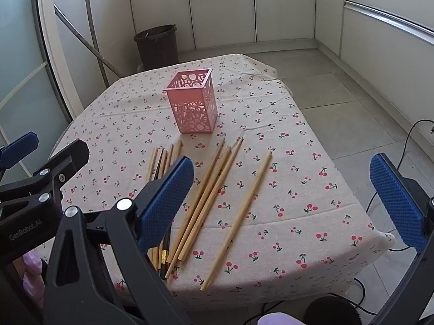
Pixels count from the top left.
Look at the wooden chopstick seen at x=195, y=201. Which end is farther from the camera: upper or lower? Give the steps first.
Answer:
Ends: lower x=168, y=263; upper x=225, y=139
Axis, upper to lower (right, down, forward): [-0.36, 0.73, -0.58]
Result: Upper
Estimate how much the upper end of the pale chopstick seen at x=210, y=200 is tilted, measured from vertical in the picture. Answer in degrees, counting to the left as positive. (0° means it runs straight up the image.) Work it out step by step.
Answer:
Ends: upper x=242, y=138; lower x=181, y=261
Result: -27
